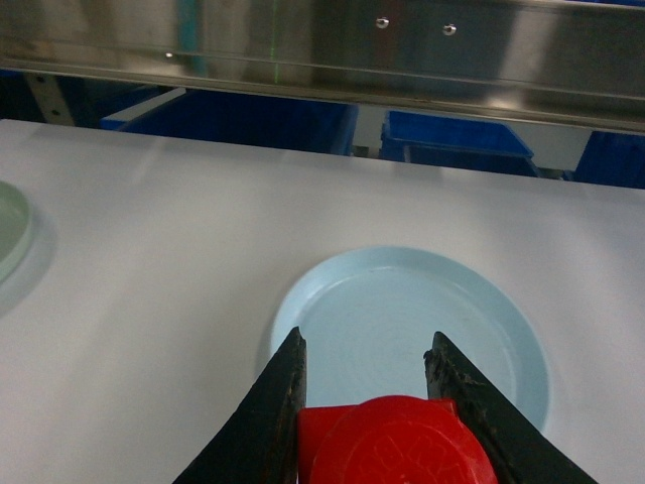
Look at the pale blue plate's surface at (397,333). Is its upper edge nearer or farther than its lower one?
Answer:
Farther
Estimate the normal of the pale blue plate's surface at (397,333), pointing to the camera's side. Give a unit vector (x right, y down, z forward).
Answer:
[0.05, -0.71, -0.70]
